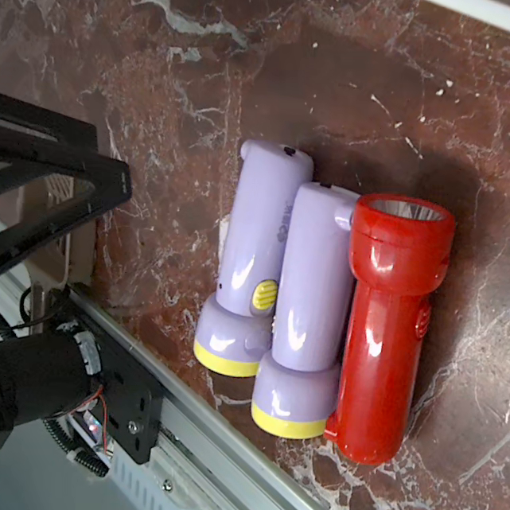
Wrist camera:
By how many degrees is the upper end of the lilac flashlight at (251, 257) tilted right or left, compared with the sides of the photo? 13° right
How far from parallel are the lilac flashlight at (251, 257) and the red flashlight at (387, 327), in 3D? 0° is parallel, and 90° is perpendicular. 9°
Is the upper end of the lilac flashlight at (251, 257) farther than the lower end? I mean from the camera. no
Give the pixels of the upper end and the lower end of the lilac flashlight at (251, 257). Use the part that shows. (278, 143) and (224, 375)
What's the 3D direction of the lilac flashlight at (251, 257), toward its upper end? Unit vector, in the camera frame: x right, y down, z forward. x=0.22, y=-0.92, z=-0.32
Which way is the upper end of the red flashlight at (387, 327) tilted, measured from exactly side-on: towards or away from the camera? towards
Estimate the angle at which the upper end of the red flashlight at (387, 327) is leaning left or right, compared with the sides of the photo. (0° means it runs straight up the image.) 11° right
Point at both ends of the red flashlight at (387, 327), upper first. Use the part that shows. (412, 198) and (360, 463)
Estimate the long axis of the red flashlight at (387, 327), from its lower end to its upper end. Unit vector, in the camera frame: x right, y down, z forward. x=0.09, y=-0.91, z=-0.40
